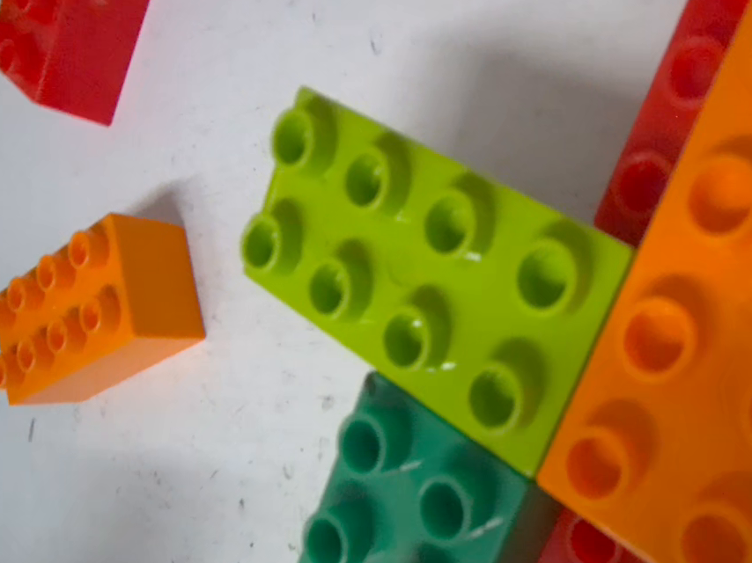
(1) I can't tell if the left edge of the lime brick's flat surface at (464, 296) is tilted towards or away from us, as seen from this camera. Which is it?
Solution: away from us
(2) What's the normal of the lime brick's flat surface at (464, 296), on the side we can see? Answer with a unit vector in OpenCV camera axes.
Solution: (-0.66, -0.09, -0.75)
